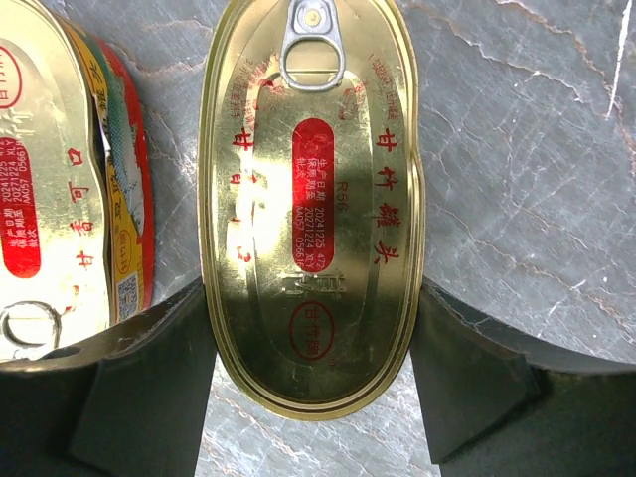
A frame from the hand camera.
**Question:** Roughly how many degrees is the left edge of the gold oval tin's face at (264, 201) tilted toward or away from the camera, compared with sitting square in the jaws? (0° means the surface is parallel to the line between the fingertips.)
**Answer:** Away by 2°.

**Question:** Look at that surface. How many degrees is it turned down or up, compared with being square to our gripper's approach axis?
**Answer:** Up by 44°.

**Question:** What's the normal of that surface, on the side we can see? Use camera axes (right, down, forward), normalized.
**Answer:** (-0.03, 0.11, -0.99)

